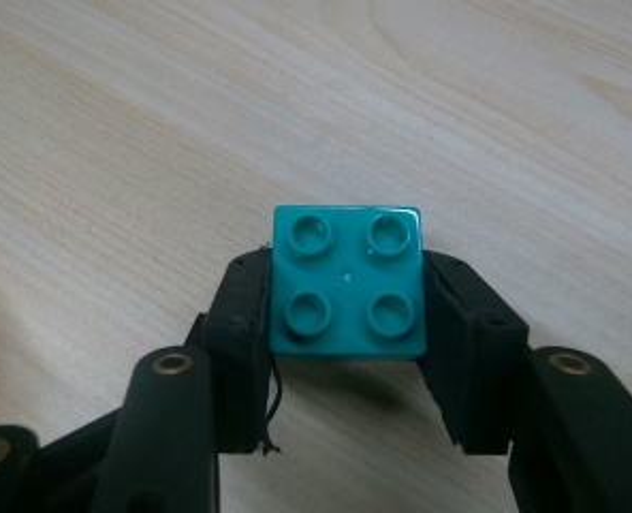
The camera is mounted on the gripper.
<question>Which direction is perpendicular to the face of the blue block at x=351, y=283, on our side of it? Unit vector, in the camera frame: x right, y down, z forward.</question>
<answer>x=0.03, y=-0.26, z=-0.96</answer>
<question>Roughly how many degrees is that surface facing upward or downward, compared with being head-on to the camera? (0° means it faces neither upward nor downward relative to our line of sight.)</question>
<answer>Up by 12 degrees.</answer>
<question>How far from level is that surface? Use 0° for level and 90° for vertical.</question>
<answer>3 degrees.</answer>
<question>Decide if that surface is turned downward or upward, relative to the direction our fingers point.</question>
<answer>Up.</answer>
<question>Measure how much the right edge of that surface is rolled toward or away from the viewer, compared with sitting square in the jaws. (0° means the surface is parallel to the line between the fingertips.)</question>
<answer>0 degrees.</answer>
